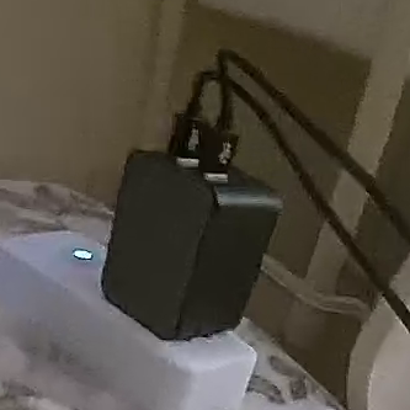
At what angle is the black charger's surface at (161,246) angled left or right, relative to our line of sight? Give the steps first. Normal (right, down, forward): x=-0.60, y=0.07, z=-0.80
Result: 40 deg left.
